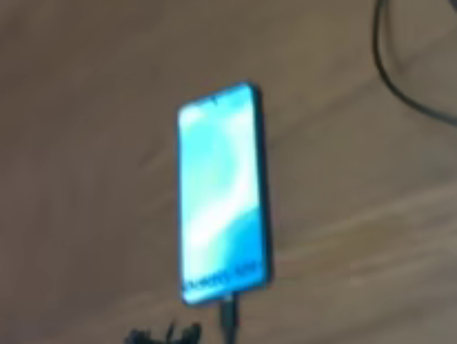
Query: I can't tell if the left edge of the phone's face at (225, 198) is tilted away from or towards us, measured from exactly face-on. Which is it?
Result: Away.
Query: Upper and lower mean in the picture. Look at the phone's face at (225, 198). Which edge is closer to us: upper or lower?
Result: Lower.
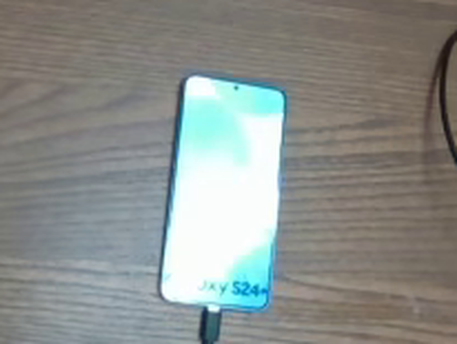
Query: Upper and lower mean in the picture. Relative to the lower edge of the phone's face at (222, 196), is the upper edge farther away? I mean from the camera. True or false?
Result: True.
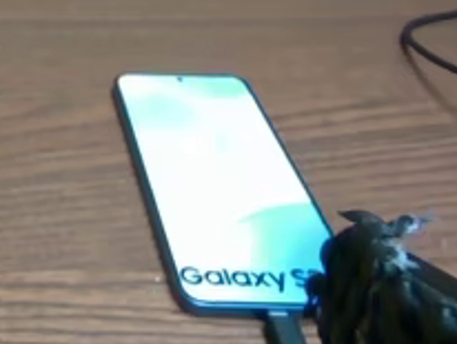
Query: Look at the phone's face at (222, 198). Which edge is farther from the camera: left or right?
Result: Right.
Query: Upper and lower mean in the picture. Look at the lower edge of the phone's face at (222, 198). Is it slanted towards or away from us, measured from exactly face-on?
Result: Towards.
